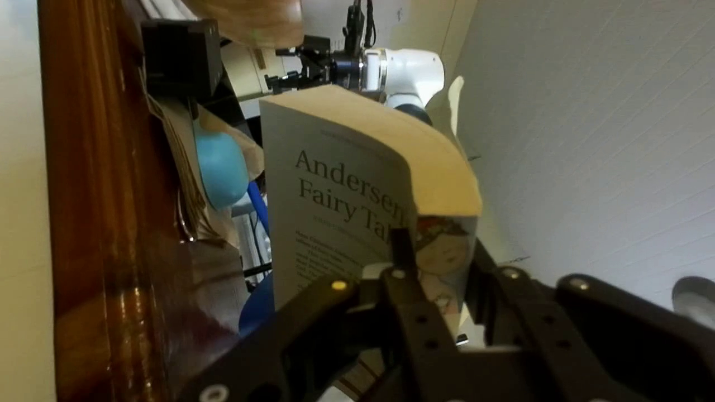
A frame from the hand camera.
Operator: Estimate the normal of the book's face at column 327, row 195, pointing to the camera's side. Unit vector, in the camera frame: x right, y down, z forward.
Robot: [-0.43, 0.40, -0.81]
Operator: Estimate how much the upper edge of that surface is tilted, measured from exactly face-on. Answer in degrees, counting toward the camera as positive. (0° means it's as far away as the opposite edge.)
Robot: 27
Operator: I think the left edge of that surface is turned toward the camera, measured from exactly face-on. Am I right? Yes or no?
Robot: No.
